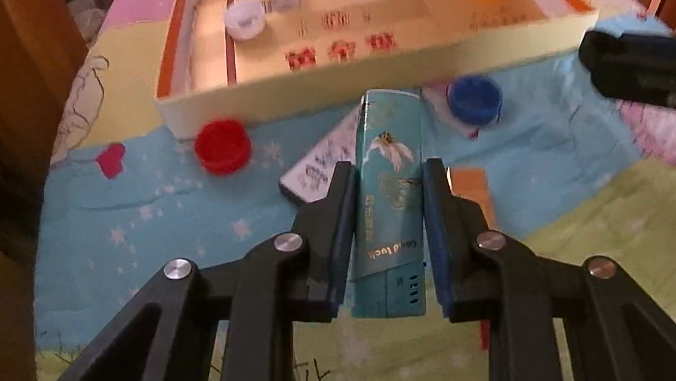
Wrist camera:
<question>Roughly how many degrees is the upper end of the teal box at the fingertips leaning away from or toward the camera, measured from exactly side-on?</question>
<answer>Away by 19 degrees.</answer>
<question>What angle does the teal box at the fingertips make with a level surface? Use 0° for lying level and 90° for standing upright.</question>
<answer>9 degrees.</answer>
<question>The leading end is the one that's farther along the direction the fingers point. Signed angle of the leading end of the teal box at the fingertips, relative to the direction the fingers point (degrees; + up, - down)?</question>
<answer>38</answer>
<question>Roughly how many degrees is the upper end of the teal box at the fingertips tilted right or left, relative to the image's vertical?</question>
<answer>Right by 1 degree.</answer>
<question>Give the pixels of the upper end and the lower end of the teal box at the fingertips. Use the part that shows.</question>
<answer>(x=391, y=90) and (x=387, y=319)</answer>
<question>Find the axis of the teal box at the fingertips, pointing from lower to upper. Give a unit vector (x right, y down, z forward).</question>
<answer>(0.08, -0.94, 0.32)</answer>
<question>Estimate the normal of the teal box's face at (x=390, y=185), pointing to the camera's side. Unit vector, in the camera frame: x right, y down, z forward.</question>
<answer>(0.01, -0.34, -0.94)</answer>
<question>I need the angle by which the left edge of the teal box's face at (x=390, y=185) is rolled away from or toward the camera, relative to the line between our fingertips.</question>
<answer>Toward by 7 degrees.</answer>
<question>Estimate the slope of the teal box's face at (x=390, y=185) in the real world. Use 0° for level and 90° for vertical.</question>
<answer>9 degrees.</answer>
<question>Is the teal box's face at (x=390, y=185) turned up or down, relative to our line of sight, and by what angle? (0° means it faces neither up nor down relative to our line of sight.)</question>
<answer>Up by 21 degrees.</answer>
